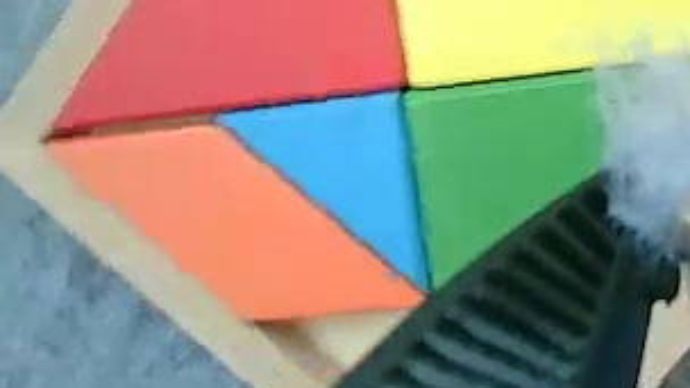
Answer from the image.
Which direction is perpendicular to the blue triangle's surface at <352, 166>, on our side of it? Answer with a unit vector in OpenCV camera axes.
(-0.44, 0.19, -0.88)
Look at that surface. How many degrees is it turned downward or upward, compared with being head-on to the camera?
down by 11°
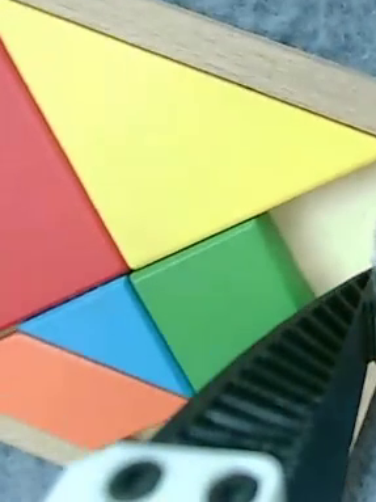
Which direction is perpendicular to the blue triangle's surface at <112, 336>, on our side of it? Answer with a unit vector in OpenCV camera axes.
(-0.47, 0.34, -0.82)
